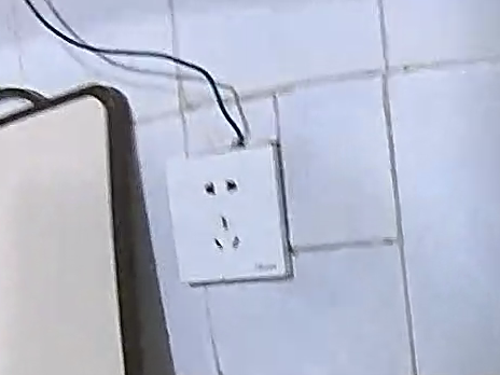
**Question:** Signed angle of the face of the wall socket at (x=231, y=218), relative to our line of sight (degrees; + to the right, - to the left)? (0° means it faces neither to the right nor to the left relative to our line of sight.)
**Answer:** -32

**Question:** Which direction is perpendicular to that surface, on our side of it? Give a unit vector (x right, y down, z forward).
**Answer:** x=-0.50, y=0.07, z=-0.86

